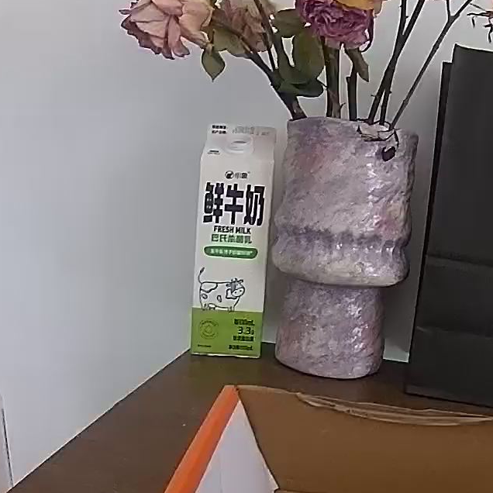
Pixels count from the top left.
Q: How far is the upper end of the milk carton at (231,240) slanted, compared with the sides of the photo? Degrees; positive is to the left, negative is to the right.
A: -5
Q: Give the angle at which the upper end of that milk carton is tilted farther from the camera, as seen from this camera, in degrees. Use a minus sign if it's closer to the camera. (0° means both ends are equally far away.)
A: -6
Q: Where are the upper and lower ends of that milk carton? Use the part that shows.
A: (242,125) and (223,355)
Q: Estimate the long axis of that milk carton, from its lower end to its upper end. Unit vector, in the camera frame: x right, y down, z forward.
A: (0.08, -0.99, -0.10)
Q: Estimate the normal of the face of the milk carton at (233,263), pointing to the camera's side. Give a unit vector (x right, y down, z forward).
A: (-0.05, 0.10, -0.99)
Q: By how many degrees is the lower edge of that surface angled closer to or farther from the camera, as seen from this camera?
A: Farther from the camera by 8 deg
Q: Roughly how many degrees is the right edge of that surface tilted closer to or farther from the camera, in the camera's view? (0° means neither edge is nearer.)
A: Closer to the camera by 4 deg
